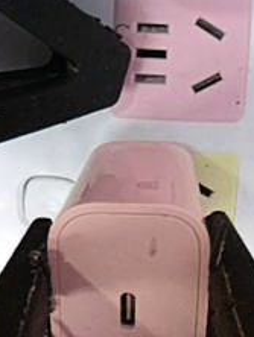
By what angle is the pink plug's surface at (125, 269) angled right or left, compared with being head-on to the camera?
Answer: 5° left.
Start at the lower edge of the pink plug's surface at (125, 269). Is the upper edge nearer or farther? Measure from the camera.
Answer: Nearer.
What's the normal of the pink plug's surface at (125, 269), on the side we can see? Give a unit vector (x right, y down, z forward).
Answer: x=-0.08, y=0.32, z=-0.95
